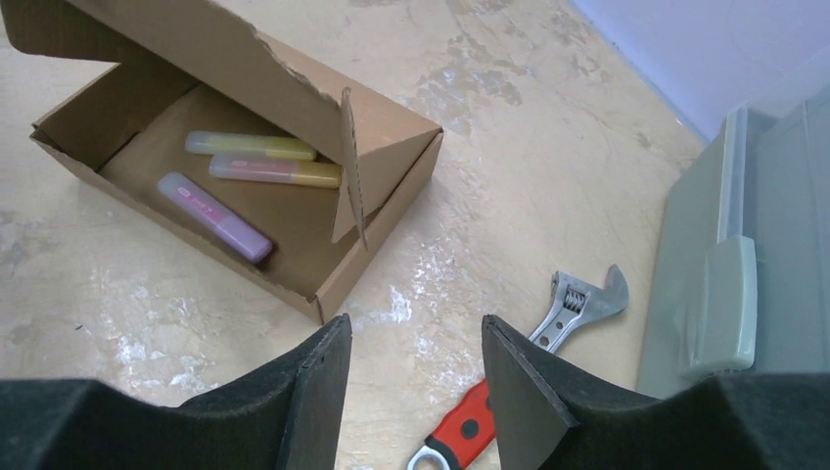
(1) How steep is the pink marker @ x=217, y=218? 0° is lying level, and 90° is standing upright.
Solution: 2 deg
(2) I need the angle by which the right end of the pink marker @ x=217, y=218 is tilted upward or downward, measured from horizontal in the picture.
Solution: downward by 37 deg
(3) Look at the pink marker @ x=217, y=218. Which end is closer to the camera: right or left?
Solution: the right end
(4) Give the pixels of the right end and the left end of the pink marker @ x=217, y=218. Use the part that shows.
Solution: x=266, y=255 and x=163, y=177
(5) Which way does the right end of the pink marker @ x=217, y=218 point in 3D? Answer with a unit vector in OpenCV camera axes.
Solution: x=0.81, y=0.55, z=-0.22
